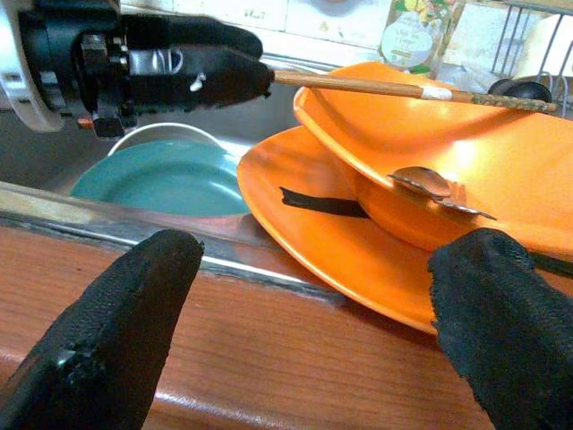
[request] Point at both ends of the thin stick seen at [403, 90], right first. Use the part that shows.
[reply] [556, 106] and [274, 76]
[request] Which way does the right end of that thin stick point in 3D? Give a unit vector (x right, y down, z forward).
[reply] (0.96, -0.01, 0.28)
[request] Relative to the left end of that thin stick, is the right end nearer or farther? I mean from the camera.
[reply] farther
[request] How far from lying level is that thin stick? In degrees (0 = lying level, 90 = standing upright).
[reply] 6 degrees
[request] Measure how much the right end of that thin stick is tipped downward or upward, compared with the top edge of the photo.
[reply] 6 degrees down
